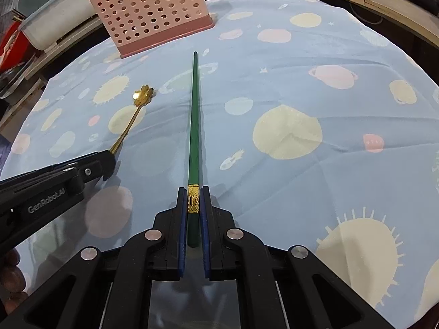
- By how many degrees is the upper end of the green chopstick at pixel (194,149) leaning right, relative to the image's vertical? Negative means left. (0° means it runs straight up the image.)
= 1
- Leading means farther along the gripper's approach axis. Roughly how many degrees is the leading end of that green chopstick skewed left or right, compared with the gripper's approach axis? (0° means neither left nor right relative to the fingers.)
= 1° right.
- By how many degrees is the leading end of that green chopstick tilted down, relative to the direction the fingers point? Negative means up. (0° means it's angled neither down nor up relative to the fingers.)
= -33
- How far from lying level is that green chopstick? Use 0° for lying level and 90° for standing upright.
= 3°.
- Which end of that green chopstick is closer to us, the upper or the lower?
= Lower.
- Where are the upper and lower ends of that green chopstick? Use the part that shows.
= (195,51) and (193,247)
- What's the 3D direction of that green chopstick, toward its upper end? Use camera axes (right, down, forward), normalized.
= [-0.07, -0.81, 0.59]
